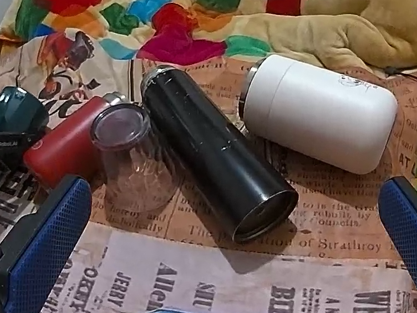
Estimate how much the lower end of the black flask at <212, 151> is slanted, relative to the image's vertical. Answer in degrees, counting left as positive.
-39
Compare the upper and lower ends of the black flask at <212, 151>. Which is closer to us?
Lower
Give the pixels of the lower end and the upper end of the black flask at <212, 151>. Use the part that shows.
<276, 227> and <151, 71>
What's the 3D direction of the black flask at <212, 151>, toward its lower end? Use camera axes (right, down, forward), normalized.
x=0.50, y=0.64, z=-0.59
